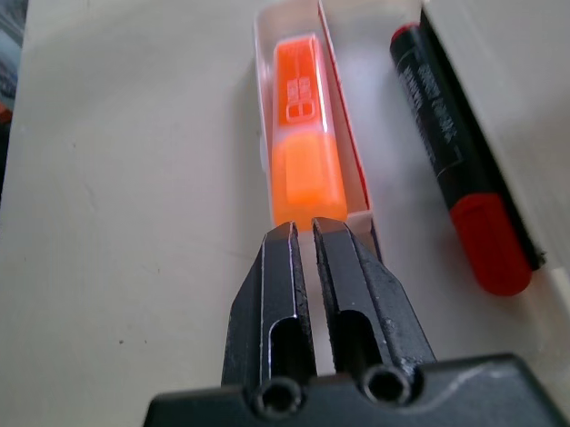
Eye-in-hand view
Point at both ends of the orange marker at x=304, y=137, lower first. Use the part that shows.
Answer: x=310, y=229 and x=297, y=36
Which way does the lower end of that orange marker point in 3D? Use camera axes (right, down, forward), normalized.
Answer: (0.03, 0.87, -0.50)
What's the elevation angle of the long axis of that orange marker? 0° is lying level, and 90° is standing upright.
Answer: 3 deg
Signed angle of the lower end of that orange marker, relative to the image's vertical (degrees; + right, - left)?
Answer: 4
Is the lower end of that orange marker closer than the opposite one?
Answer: yes
